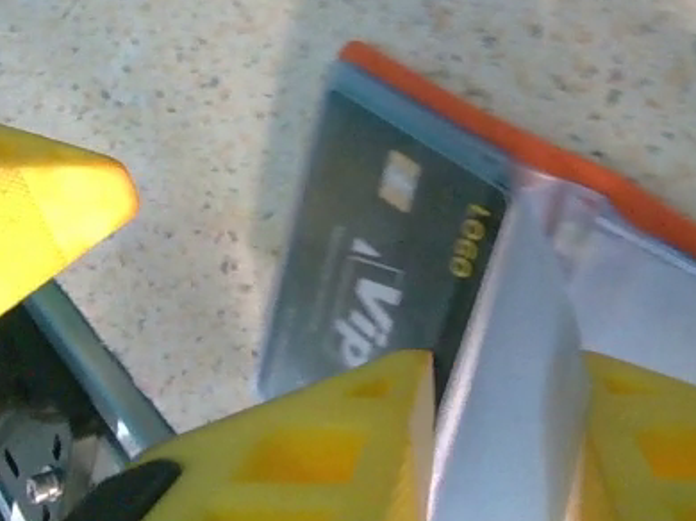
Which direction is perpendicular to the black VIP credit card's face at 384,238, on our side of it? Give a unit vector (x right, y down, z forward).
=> x=-0.75, y=0.18, z=-0.64
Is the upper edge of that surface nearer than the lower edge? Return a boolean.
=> true
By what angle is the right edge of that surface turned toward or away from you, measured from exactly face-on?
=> toward by 47°
